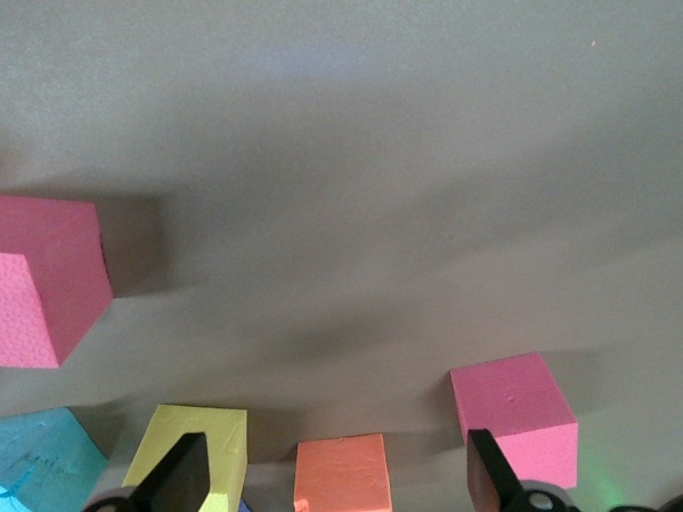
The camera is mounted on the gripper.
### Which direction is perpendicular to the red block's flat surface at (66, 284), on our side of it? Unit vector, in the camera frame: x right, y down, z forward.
[1.00, 0.07, 0.03]

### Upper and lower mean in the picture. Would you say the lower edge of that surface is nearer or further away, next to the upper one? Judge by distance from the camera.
further away

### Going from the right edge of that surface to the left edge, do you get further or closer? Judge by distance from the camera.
closer

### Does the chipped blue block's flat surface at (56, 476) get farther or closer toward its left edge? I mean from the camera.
closer

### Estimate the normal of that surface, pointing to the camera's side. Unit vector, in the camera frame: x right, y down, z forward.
[0.98, -0.15, -0.10]

